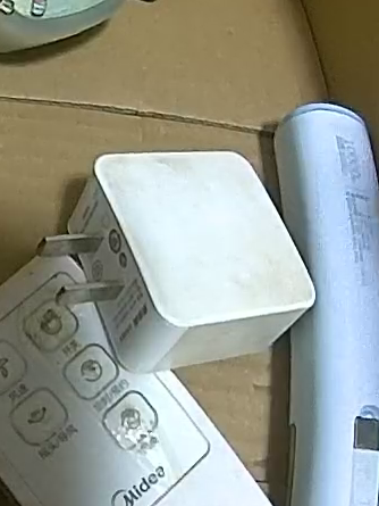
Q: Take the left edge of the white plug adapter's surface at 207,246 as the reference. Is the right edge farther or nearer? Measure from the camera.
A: farther
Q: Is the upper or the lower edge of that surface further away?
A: the upper edge
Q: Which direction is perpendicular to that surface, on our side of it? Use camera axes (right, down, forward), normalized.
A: (0.45, -0.54, -0.71)
